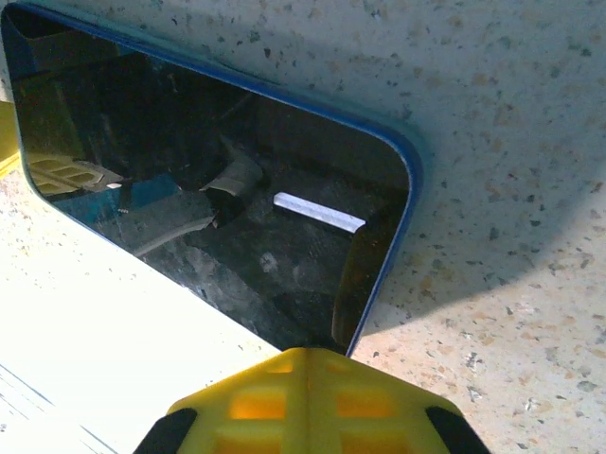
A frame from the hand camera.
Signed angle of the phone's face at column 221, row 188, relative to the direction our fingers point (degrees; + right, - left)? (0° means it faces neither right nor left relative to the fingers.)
-26
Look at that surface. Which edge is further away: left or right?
Left.
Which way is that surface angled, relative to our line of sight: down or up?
Down.
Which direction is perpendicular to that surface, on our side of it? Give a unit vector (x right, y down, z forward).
x=-0.44, y=0.34, z=-0.83
